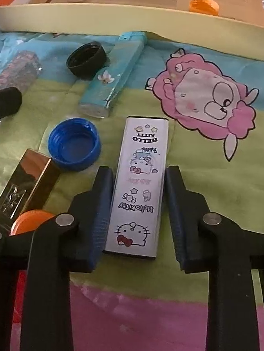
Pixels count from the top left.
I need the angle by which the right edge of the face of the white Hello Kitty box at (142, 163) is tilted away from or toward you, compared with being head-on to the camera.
2° toward.
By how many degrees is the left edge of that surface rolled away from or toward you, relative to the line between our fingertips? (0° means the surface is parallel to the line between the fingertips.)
2° away.
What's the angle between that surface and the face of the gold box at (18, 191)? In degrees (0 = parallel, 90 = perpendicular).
3°.
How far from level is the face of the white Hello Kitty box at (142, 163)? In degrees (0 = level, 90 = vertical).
4°.
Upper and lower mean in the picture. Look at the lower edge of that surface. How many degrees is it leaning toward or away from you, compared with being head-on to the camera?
28° toward.
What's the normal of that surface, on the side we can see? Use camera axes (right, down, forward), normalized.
[-0.06, -0.43, -0.90]
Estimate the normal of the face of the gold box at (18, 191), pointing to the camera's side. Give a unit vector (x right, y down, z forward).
[-0.07, -0.37, -0.93]
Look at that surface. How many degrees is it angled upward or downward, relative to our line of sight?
21° up.
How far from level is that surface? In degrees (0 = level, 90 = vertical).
1°.
